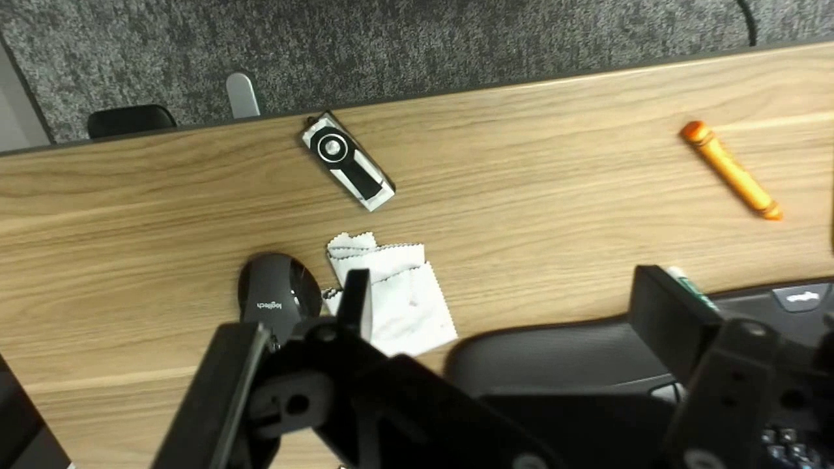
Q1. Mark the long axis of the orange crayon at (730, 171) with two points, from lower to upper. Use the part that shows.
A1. (777, 222) and (687, 123)

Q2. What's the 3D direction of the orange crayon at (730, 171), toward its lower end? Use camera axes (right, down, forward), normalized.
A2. (0.75, 0.63, 0.22)

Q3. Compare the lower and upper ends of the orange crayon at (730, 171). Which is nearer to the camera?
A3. upper

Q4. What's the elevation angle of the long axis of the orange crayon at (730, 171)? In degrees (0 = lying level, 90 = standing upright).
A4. 3°

